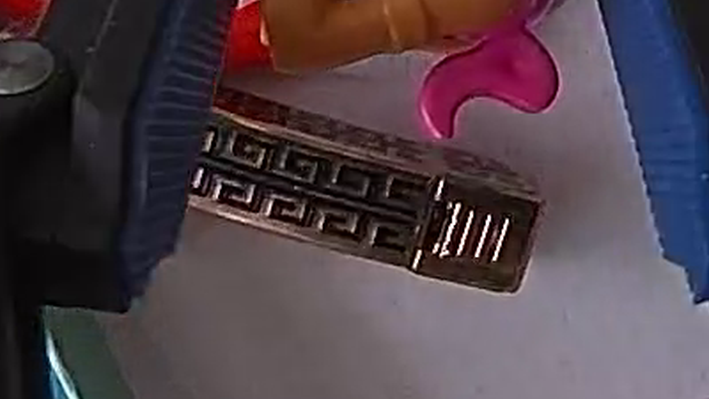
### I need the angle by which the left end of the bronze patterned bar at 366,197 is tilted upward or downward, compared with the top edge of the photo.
18° upward

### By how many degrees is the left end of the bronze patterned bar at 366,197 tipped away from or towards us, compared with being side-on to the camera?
0°

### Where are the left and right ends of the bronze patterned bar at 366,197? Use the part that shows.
201,139 and 534,246

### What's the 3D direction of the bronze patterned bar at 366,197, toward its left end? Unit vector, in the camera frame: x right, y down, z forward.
(-0.95, -0.32, 0.00)

